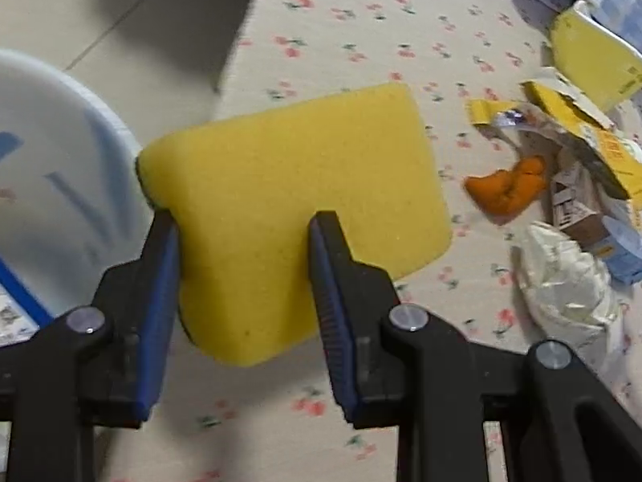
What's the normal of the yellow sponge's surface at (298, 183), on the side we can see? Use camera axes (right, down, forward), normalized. [0.49, -0.13, -0.86]
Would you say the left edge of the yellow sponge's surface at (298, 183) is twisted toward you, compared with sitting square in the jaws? yes
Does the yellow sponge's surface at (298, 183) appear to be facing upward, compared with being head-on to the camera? yes
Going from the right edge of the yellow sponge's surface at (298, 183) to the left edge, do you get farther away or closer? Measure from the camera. closer
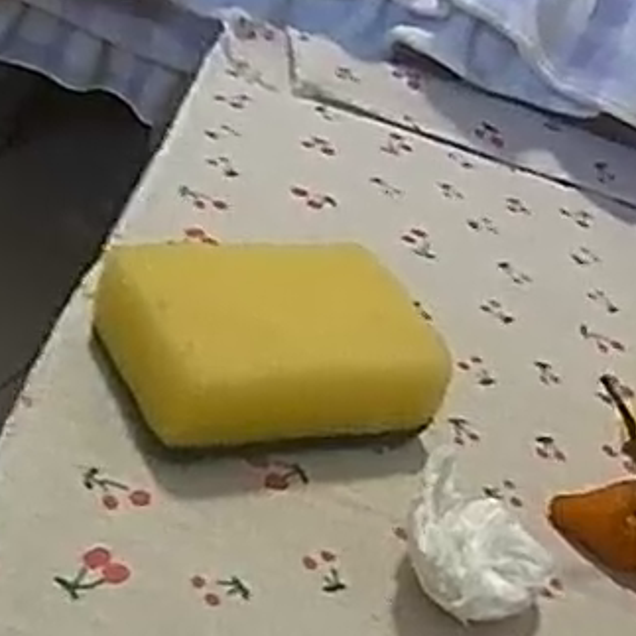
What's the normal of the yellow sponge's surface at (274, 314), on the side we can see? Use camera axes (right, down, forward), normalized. [0.31, -0.77, -0.56]
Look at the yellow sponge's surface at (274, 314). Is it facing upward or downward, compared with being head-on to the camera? up
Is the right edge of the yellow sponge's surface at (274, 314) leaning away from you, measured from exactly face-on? yes
